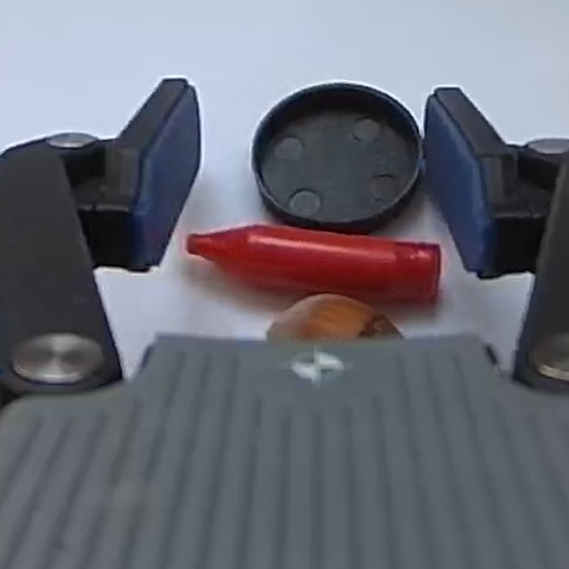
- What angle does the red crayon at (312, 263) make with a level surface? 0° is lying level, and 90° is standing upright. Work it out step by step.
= Ends: right (440, 278); left (186, 243)
Axis, left to right (right, down, forward): [0.97, 0.15, -0.18]
Up: [-0.11, -0.41, -0.90]
Result: 0°.
